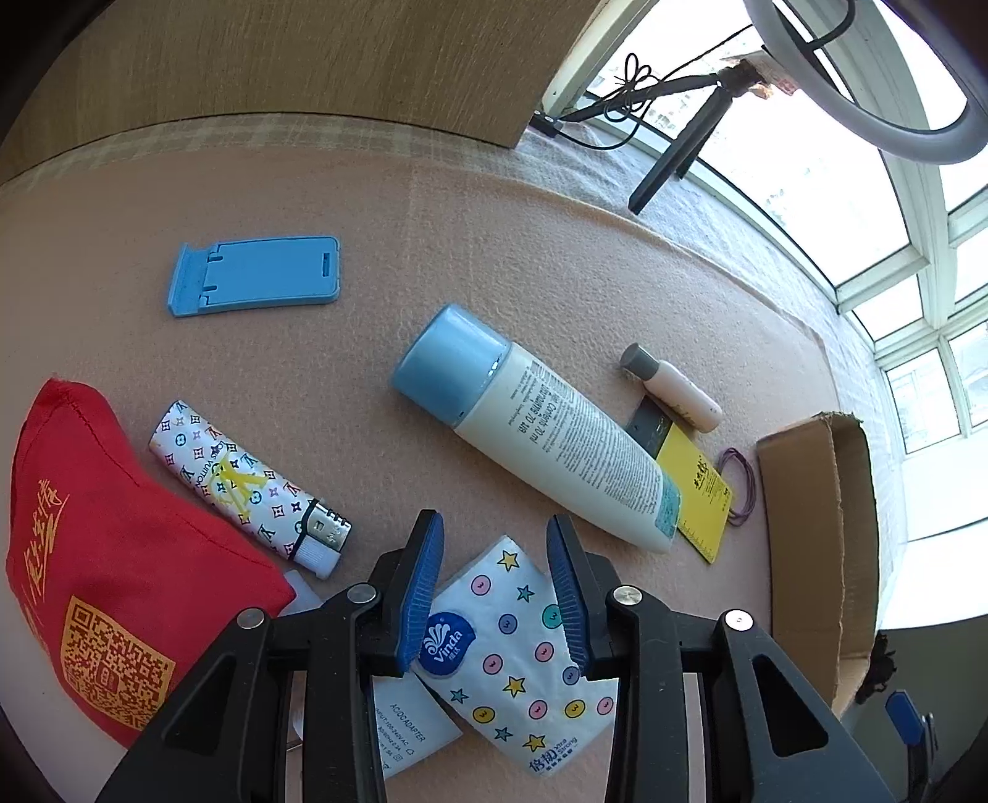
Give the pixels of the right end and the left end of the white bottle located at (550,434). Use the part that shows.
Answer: (677,537) and (420,333)
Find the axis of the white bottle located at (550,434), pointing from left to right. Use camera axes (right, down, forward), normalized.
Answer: (0.78, 0.61, 0.17)
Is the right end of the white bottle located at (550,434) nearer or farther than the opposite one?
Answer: Farther.
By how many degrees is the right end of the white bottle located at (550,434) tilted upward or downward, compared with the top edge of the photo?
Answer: Down by 39 degrees.
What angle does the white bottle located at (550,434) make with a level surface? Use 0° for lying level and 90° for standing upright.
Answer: 3 degrees.
